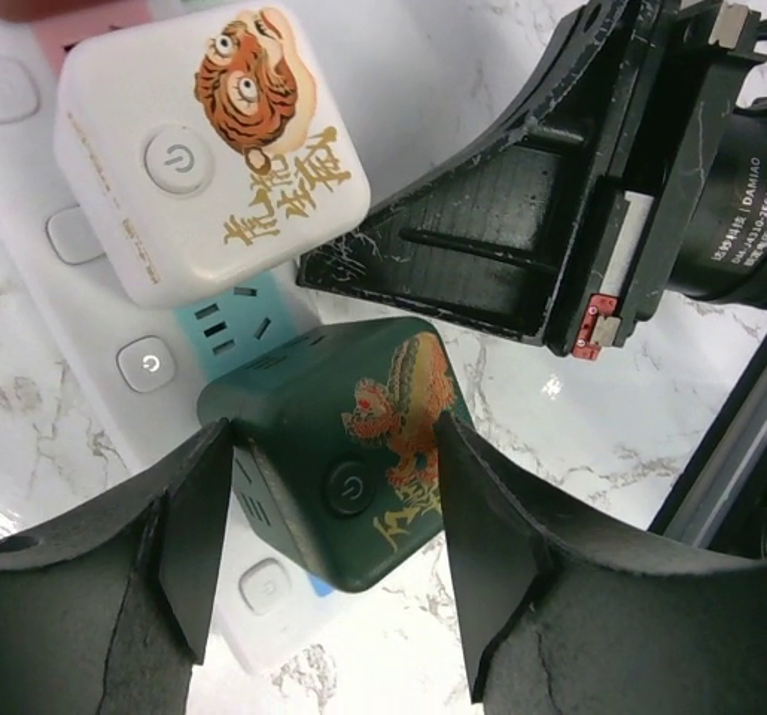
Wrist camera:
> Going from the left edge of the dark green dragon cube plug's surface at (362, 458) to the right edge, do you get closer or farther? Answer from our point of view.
Farther.
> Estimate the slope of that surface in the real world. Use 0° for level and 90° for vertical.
6 degrees.
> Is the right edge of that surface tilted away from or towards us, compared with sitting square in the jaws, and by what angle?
Away from us by 25 degrees.
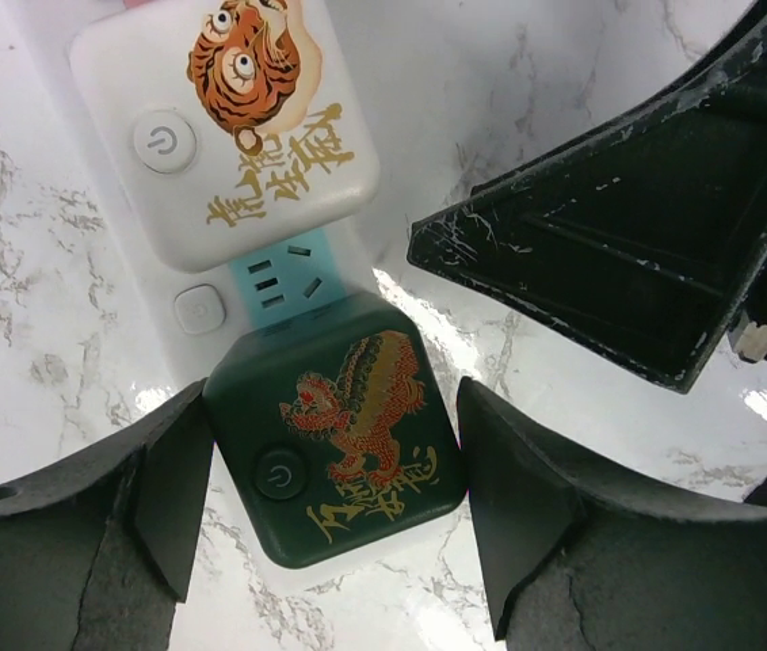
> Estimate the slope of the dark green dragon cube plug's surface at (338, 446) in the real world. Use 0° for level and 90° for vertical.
7 degrees.
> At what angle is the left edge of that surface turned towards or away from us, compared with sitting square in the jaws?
Towards us by 4 degrees.
